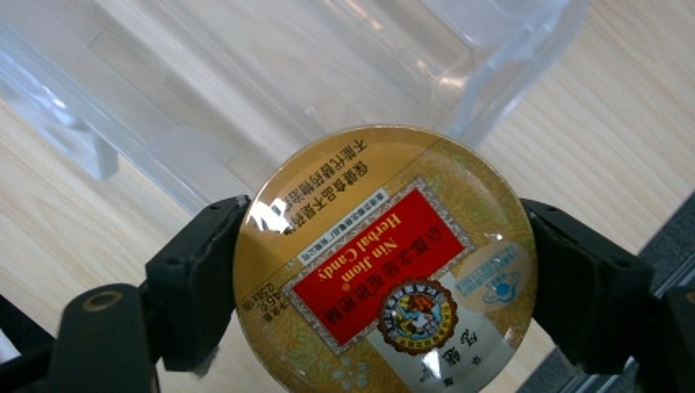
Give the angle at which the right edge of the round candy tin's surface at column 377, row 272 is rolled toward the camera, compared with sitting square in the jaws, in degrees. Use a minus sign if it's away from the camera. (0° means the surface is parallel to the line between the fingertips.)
0
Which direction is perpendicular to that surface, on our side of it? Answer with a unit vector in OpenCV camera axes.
[0.01, 0.06, -1.00]
